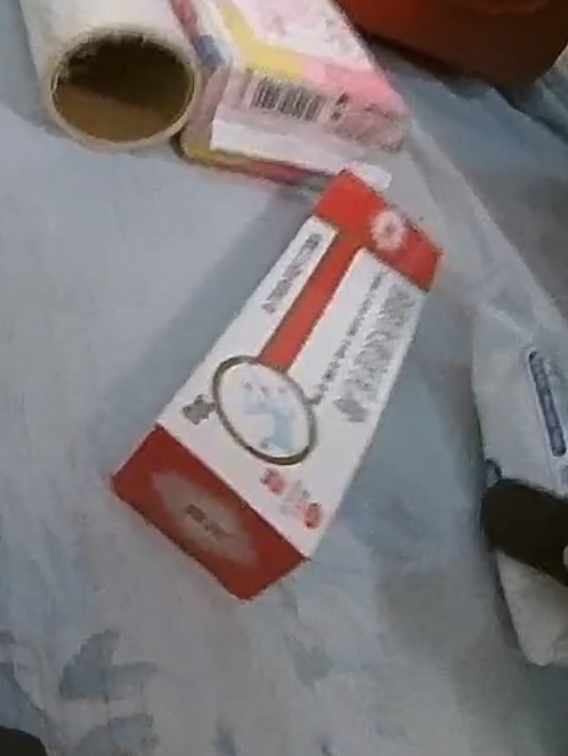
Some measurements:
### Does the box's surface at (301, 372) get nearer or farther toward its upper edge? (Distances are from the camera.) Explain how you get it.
Normal (right, down, forward): (0.54, -0.54, -0.65)
Result: farther

